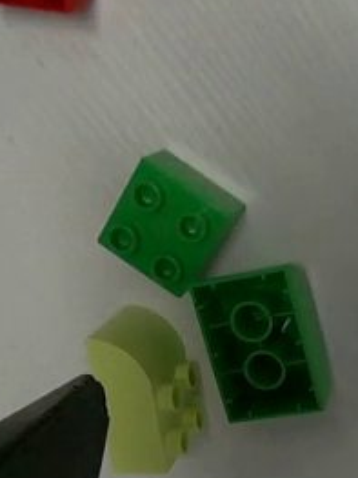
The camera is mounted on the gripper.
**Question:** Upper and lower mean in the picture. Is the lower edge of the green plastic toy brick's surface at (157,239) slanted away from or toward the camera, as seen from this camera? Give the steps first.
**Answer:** Normal (right, down, forward): x=-0.33, y=0.22, z=-0.92
Result: away from the camera

